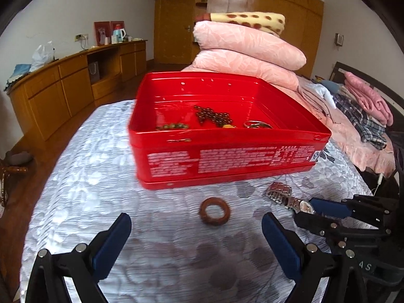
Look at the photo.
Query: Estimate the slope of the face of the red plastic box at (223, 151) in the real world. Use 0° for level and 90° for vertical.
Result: 89°
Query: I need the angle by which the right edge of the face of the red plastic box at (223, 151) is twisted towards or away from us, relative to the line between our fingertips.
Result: away by 11°
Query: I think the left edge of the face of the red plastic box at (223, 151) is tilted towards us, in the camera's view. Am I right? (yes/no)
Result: yes
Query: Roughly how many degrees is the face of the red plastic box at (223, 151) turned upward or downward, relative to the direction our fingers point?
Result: down by 32°
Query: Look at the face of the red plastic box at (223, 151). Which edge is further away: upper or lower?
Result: lower
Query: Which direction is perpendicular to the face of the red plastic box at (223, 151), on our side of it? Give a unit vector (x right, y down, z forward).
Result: (0.21, 0.64, -0.74)
